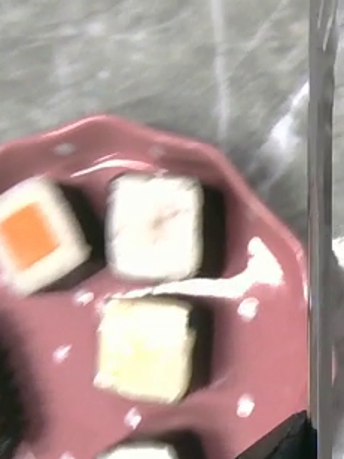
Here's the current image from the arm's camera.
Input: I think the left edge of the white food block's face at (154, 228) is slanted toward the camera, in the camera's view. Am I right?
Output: No
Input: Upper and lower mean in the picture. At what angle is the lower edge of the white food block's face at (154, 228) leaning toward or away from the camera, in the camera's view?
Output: Toward by 3 deg
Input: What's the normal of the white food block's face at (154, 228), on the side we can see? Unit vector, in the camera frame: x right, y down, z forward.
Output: [-0.51, -0.05, -0.86]
